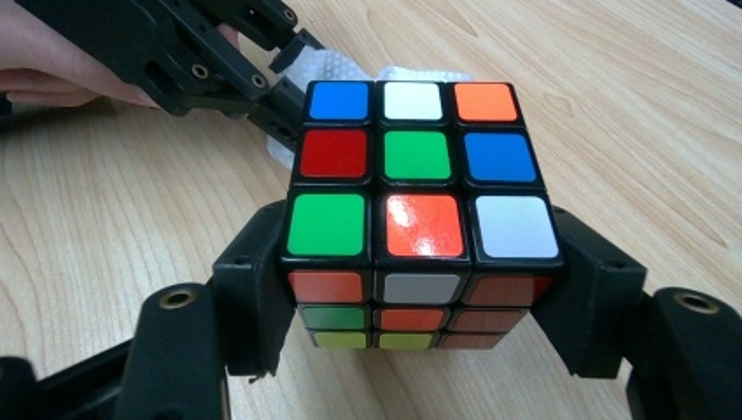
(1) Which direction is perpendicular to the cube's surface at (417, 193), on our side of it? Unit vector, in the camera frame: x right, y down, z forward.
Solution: [0.02, -0.54, -0.84]
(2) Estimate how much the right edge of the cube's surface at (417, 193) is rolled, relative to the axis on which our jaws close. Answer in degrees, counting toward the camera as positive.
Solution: -1
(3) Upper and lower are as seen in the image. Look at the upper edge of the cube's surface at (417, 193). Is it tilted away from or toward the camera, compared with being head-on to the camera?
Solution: away
